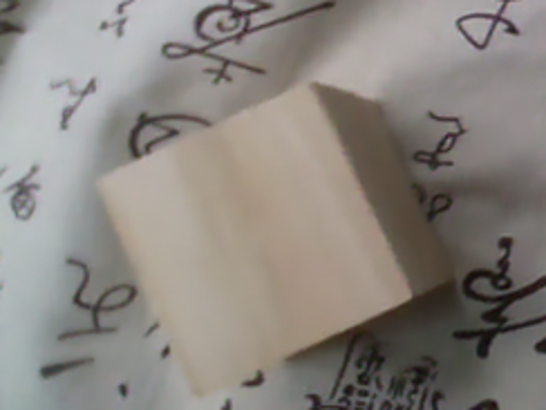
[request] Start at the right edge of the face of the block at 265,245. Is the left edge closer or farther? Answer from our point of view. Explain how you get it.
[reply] Normal (right, down, forward): (-0.36, 0.02, -0.93)
Result: Farther
